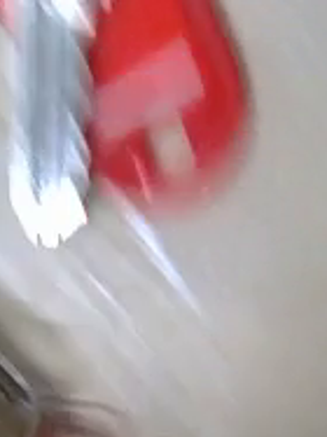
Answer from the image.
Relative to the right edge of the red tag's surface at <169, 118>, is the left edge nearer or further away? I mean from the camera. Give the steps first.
Normal (right, down, forward): (-0.38, 0.35, -0.86)
Result: Further away.

